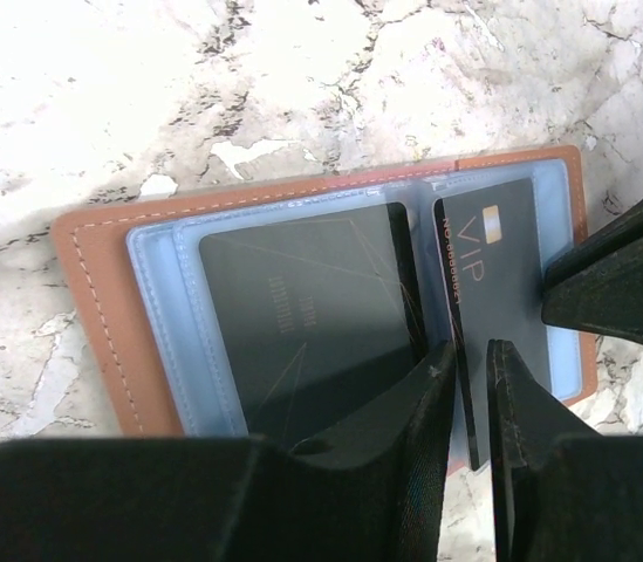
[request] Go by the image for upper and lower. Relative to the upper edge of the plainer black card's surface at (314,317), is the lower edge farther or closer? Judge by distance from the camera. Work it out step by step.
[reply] Normal (right, down, forward): x=0.35, y=0.10, z=-0.93
Result: Farther
